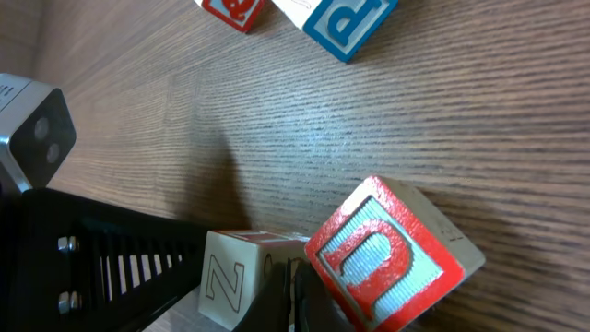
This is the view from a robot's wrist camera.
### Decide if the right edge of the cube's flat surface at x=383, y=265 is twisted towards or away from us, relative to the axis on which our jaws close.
towards

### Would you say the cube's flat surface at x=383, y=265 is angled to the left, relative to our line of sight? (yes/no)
yes

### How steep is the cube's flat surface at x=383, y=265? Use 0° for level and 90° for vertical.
0°

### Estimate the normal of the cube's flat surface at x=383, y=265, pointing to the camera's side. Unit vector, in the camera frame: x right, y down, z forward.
(-0.62, -0.13, -0.77)

